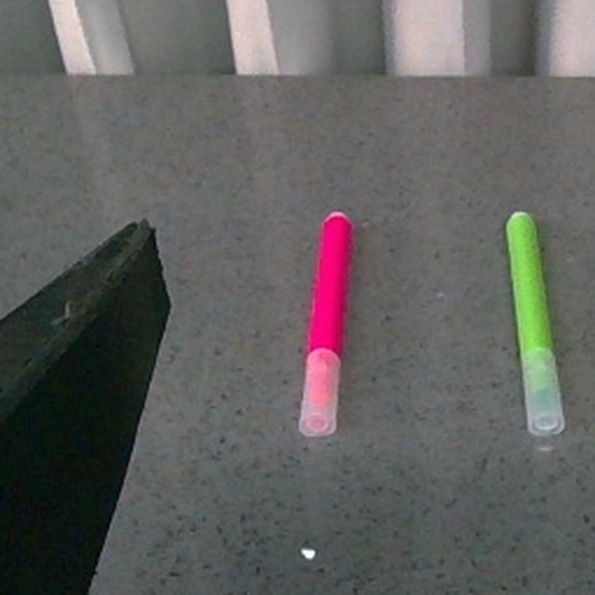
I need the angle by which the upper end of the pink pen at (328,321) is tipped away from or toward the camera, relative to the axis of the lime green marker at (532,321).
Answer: 0 deg
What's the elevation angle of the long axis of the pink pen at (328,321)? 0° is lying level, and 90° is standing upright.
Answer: 1 deg
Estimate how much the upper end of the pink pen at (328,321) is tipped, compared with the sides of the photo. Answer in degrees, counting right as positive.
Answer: 7
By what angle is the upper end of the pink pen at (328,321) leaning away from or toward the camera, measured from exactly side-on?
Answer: away by 44 deg
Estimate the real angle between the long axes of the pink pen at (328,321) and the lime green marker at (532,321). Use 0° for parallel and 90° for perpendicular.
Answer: 1 deg
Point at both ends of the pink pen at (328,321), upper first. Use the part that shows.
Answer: (340,213) and (314,435)
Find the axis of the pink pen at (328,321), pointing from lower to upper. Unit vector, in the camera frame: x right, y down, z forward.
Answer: x=0.10, y=-0.70, z=0.70
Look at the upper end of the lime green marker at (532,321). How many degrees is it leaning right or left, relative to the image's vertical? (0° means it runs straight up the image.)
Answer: left by 7 deg
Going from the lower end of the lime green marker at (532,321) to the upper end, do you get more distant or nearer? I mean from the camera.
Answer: more distant
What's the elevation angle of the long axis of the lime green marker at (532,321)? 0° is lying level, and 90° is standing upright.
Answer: 1 deg
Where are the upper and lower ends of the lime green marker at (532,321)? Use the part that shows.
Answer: (519,212) and (546,435)
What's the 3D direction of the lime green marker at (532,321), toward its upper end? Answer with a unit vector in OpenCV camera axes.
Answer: x=0.11, y=-0.70, z=0.71
